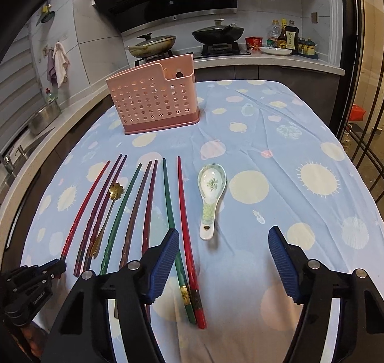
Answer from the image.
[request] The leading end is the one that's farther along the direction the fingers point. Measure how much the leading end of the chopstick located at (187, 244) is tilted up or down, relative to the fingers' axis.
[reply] up by 34°
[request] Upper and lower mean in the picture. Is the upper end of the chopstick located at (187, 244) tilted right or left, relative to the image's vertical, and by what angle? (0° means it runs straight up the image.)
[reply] left by 8°
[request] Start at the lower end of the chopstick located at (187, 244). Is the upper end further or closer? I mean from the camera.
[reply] further
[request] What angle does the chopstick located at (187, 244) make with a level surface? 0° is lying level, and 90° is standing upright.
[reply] 0°
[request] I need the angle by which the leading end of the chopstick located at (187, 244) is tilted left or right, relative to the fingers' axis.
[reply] left by 16°
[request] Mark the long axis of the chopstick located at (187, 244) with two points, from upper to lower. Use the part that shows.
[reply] (179, 156) and (203, 329)
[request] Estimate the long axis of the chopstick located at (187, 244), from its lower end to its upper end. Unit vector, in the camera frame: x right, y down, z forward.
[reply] [-0.10, -0.71, 0.69]
